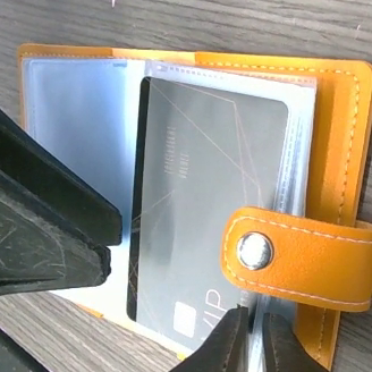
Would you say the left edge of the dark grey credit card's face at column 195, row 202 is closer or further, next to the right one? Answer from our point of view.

Further

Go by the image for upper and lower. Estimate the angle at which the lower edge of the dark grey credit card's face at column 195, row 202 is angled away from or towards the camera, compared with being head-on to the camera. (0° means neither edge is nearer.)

8° away from the camera

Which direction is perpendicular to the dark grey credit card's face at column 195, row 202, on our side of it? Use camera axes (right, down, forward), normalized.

(-0.67, 0.08, -0.74)

